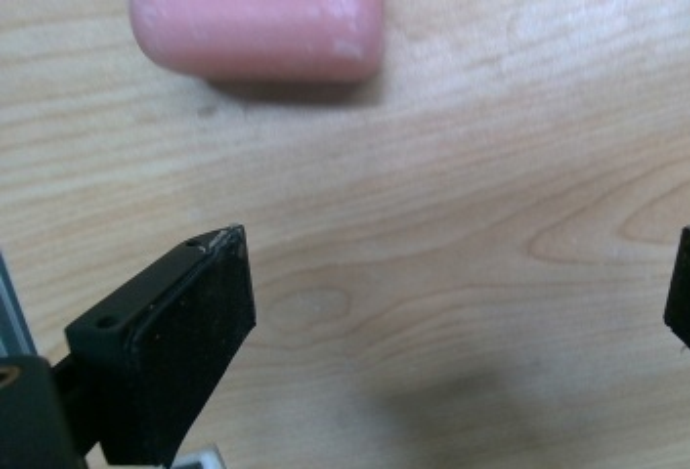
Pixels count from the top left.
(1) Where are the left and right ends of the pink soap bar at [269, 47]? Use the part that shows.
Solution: [137, 46] and [382, 47]
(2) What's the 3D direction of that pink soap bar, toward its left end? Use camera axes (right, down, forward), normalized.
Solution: [-0.99, 0.01, 0.11]
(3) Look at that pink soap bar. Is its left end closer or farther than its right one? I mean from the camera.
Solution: Farther.
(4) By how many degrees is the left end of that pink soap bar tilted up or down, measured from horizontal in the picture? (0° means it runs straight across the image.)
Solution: 0 degrees.
